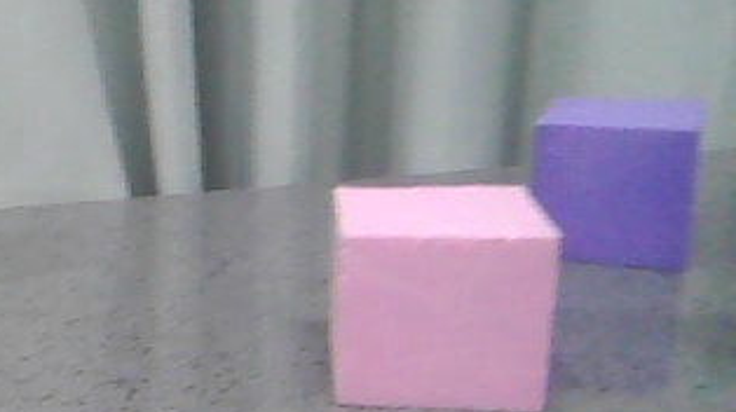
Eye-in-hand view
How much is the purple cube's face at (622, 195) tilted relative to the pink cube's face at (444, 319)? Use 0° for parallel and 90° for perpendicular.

18°.

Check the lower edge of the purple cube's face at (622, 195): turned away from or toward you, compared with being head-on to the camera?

Away from me.

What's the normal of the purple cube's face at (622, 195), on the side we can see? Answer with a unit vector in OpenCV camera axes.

x=-0.27, y=0.27, z=-0.93

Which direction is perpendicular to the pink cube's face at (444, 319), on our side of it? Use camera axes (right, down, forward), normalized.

x=0.05, y=0.27, z=-0.96

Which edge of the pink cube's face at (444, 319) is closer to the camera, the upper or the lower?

The upper edge.

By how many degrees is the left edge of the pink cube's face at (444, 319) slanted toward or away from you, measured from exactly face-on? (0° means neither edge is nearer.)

6° toward me.

